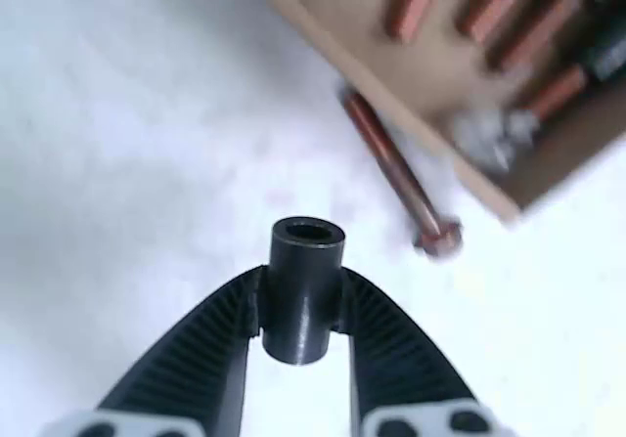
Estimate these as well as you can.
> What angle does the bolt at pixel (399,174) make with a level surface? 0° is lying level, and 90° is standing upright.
3 deg.
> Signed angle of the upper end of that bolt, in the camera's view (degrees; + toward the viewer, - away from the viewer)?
13
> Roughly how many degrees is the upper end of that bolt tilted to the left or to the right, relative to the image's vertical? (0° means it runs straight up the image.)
To the left by 31 deg.
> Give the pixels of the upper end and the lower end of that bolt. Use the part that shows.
(349,91) and (448,255)
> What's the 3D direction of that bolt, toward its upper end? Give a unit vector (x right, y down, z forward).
[-0.55, -0.81, -0.19]
